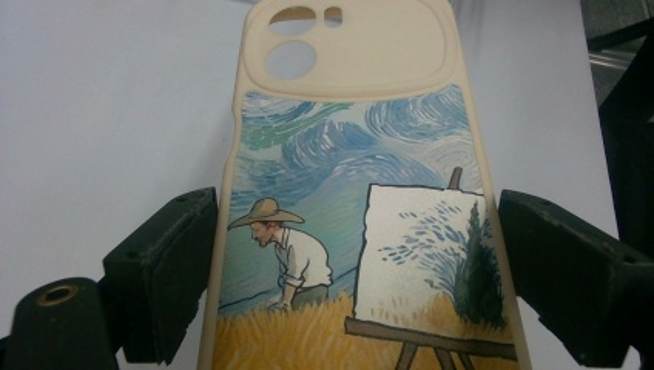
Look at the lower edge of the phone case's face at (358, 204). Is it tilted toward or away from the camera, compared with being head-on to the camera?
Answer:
Toward.
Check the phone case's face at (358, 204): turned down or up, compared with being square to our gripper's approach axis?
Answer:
Up.
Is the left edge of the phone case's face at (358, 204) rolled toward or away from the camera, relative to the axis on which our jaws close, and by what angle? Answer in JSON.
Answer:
{"direction": "toward", "degrees": 1}
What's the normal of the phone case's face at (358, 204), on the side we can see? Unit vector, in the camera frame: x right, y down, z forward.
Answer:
[0.01, -0.42, -0.91]
